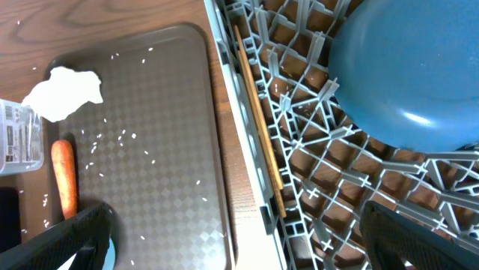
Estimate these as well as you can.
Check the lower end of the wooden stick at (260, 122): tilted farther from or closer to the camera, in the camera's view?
Closer to the camera.
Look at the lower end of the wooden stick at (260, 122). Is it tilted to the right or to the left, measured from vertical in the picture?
To the right.
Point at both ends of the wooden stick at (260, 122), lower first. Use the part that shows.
(285, 216) and (234, 26)
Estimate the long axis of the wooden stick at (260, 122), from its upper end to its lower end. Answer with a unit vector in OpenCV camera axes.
(0.24, 0.96, -0.13)
